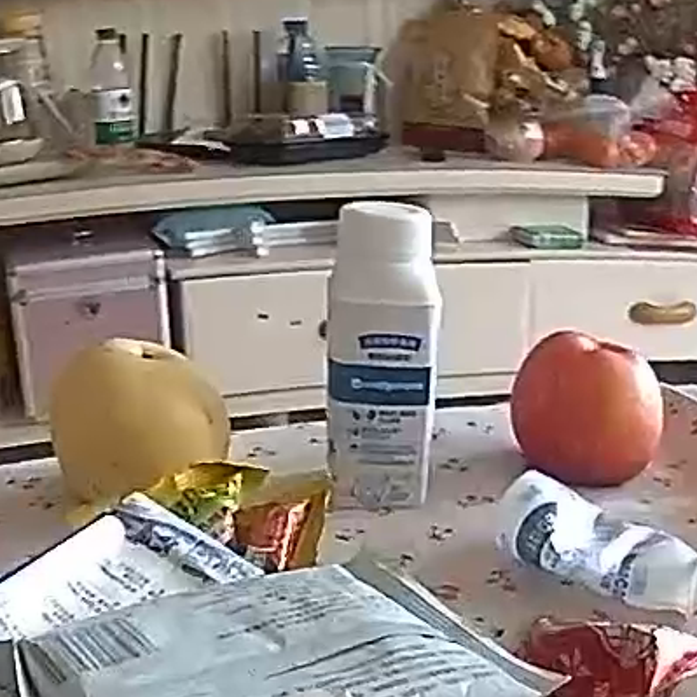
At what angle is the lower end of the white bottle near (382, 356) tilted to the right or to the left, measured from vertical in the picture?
1 deg left.
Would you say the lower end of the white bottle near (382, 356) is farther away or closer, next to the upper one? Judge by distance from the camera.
Farther away.
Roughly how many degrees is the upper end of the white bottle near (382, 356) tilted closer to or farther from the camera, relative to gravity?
5 deg farther.
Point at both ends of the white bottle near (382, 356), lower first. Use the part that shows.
(376, 512) and (384, 201)
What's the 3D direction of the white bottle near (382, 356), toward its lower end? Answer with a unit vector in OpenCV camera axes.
x=-0.03, y=0.98, z=0.21
